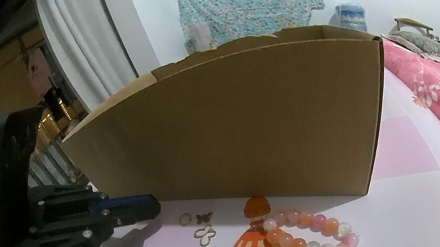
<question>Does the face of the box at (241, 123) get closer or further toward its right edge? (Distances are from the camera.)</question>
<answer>closer</answer>
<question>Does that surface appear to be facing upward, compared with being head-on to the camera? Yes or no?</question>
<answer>no</answer>
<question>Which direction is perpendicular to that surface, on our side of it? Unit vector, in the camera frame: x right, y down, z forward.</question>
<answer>[-0.27, 0.54, -0.80]</answer>
